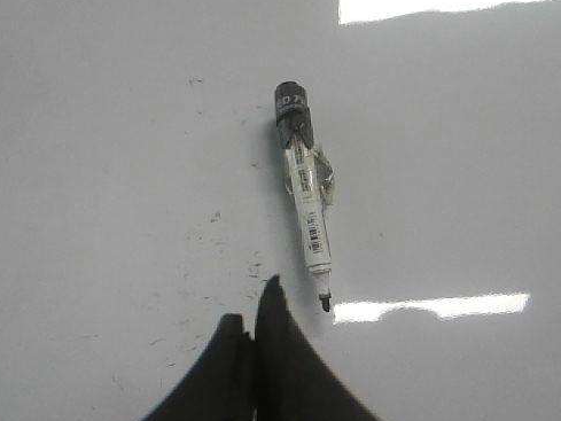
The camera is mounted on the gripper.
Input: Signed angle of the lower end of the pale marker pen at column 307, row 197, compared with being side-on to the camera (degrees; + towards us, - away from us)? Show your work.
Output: Ends: lower column 326, row 311; upper column 287, row 81
Axis, upper to lower (right, down, forward): (0.16, 0.97, -0.19)
Result: 12
